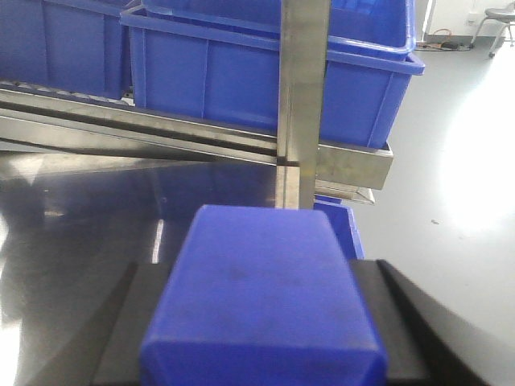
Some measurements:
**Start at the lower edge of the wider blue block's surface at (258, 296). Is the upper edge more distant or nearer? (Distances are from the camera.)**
more distant

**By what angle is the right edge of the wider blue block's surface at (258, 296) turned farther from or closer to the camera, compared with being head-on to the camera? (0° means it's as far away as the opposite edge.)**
0 deg

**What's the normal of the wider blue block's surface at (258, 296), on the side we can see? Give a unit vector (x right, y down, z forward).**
x=0.00, y=-0.90, z=-0.44

